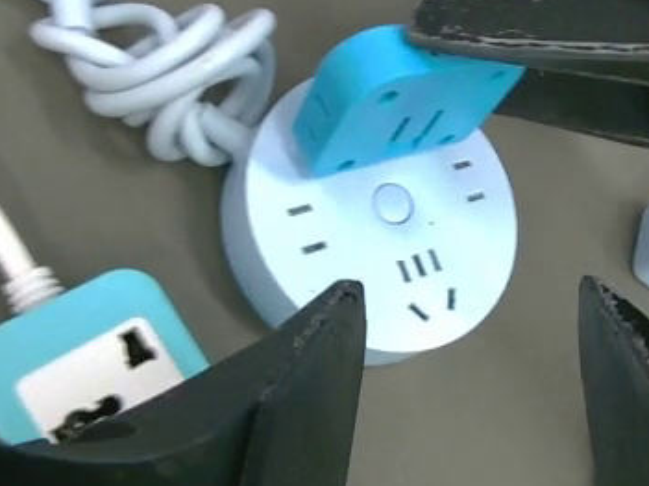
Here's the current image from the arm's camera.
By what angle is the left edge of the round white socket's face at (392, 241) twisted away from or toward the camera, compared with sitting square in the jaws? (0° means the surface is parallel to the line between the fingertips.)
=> 32 degrees toward the camera
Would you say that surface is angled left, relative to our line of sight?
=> no
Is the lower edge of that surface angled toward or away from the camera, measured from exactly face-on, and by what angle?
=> 19 degrees toward the camera
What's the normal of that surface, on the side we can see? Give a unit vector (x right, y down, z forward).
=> (0.35, -0.29, -0.89)
